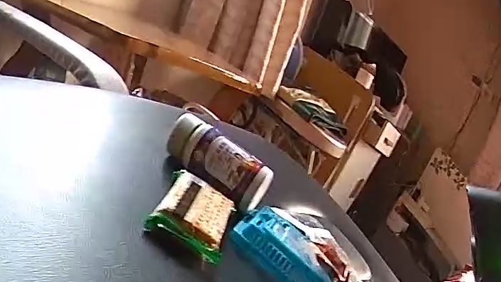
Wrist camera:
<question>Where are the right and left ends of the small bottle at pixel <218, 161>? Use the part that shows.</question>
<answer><263, 196> and <172, 128></answer>
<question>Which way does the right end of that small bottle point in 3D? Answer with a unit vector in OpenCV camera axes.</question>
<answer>(0.82, 0.53, -0.21)</answer>
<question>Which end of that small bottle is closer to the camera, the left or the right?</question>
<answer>Right.</answer>
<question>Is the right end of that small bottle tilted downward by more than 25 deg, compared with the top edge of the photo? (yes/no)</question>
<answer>Yes.</answer>
